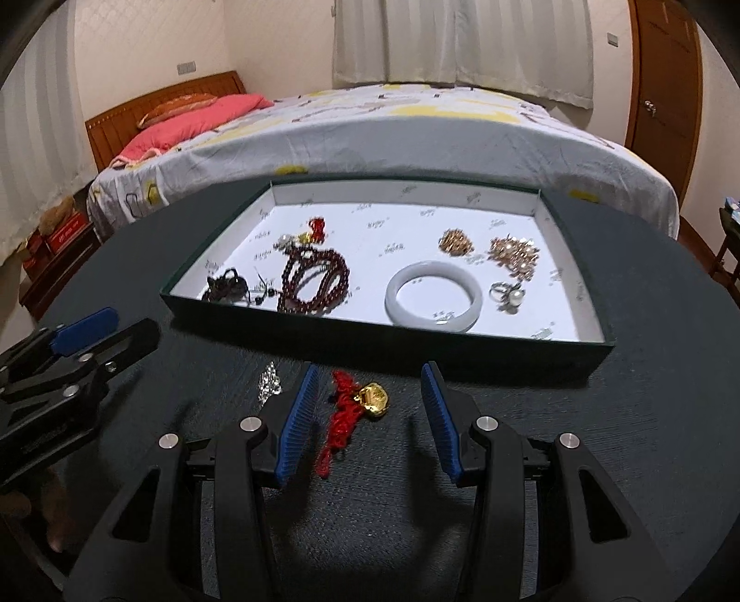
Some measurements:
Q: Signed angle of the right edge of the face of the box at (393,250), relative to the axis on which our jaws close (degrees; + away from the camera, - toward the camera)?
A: -6
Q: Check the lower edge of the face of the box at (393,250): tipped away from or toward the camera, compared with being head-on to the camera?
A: Toward
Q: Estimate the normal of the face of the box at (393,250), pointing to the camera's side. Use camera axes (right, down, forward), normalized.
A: (-0.09, -0.70, -0.71)
